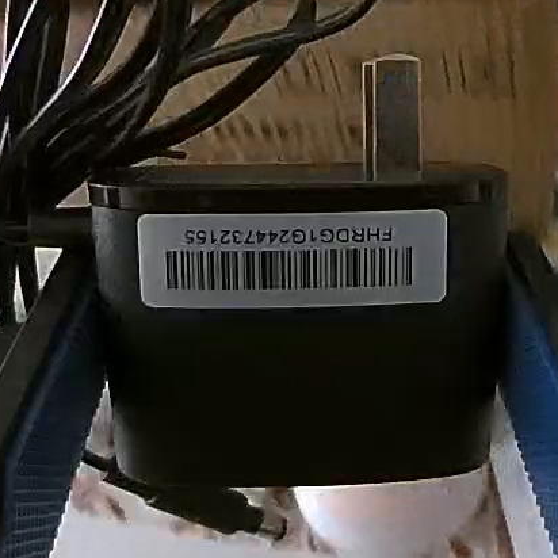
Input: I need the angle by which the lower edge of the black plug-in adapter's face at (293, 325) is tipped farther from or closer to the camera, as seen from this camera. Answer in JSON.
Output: {"direction": "farther", "degrees": 21}
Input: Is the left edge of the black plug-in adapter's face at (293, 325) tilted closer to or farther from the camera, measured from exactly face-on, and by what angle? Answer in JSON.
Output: {"direction": "none", "degrees": 0}
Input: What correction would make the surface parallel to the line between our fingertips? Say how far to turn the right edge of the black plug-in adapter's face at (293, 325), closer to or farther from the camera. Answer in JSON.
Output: {"turn": "closer", "degrees": 1}
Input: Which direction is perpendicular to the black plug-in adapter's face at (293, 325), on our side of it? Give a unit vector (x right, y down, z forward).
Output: x=-0.01, y=0.30, z=-0.95
